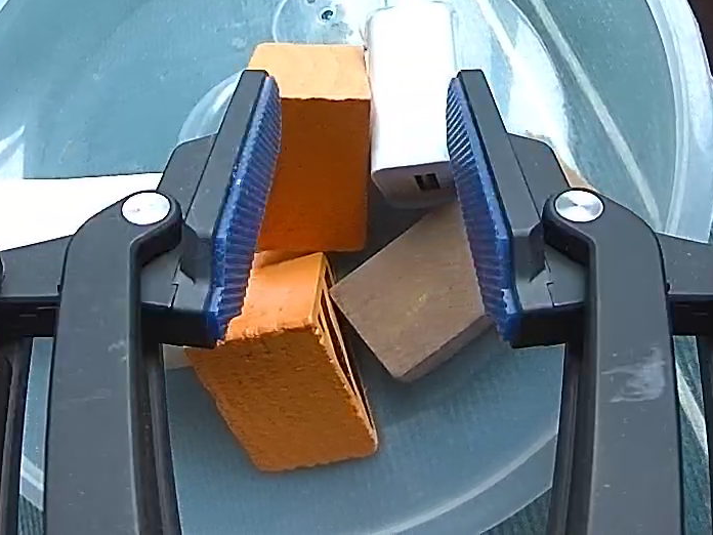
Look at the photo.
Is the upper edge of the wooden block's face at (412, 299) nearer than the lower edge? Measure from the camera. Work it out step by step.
Normal (right, down, forward): [-0.24, -0.20, -0.95]
Result: No
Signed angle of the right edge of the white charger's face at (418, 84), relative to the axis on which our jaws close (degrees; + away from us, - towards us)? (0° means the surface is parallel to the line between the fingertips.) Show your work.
Normal (right, down, forward): [-0.16, -0.24, -0.96]
Line between the fingertips: [1.00, 0.01, -0.01]
Result: -9
